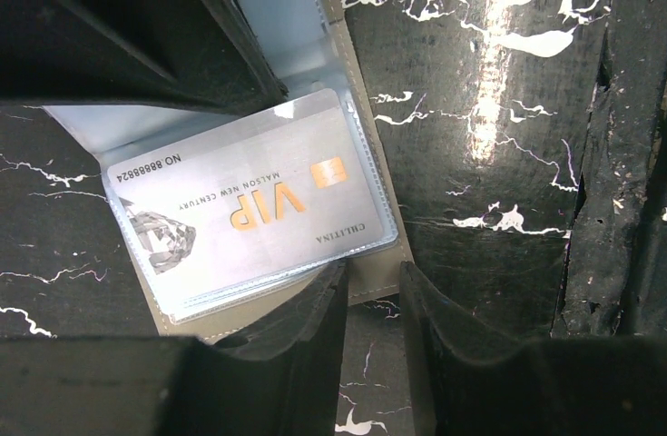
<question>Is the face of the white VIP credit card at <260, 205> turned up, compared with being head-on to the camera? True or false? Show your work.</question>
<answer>Normal (right, down, forward): x=-0.15, y=0.22, z=-0.96
Result: False.</answer>
